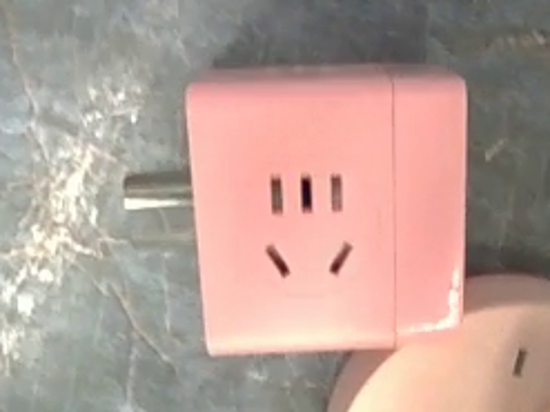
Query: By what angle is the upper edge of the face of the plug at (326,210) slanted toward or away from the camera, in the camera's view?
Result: Toward by 12°
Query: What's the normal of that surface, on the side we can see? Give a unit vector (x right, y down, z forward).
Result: x=-0.01, y=0.20, z=-0.98
